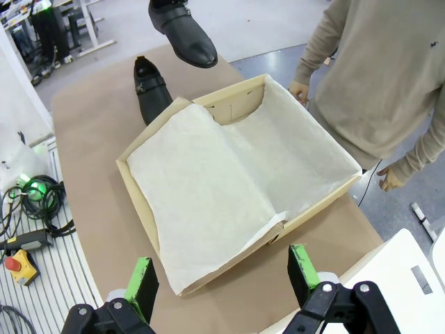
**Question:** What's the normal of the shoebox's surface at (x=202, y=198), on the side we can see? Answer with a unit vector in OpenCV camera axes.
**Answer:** (-0.48, -0.19, -0.86)

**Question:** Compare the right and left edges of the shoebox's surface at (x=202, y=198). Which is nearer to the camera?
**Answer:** the right edge

